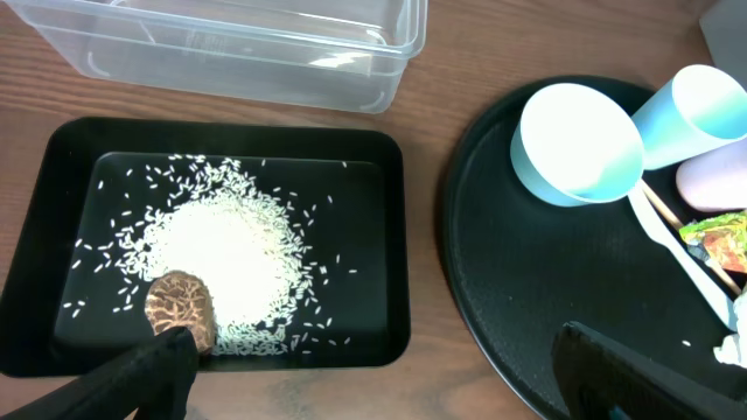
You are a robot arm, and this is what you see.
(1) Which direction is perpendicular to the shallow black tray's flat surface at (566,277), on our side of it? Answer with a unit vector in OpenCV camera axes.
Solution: x=0.13, y=-0.33, z=-0.94
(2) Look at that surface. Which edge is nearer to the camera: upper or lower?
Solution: lower
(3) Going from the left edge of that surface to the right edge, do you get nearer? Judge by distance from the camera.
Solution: no
